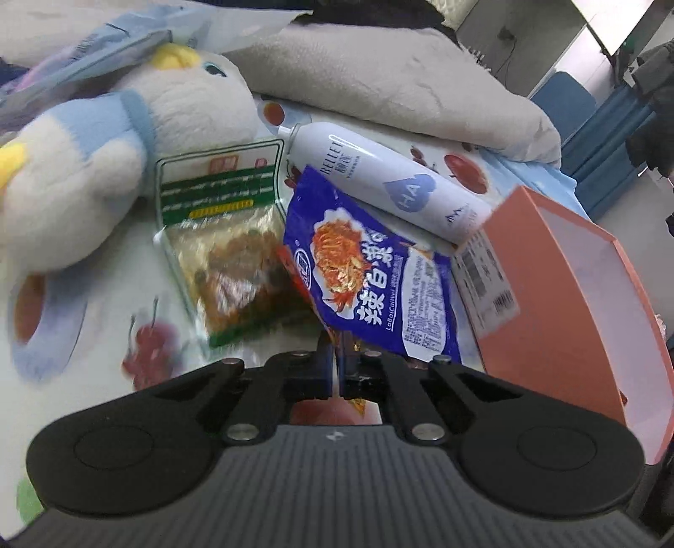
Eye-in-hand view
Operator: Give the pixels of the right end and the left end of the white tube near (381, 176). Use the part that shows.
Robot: (480, 231) and (278, 129)
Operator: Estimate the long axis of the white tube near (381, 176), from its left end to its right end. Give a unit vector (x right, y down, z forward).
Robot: (0.90, 0.37, 0.22)
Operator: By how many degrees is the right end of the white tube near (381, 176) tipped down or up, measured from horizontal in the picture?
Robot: 27 degrees down
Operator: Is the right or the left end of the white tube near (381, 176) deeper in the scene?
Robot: right
